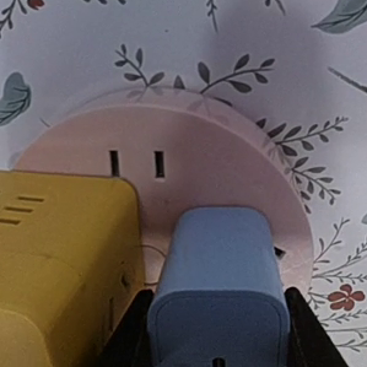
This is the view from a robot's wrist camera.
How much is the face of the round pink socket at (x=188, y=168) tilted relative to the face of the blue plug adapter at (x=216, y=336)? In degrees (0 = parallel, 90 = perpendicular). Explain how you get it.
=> Normal (right, down, forward): (-0.15, 0.37, -0.92)
Other normal: (-0.11, 0.30, -0.95)
Result: 5 degrees
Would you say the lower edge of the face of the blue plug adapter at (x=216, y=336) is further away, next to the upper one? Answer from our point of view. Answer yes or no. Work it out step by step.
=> Normal (right, down, forward): (-0.11, 0.30, -0.95)
Result: yes
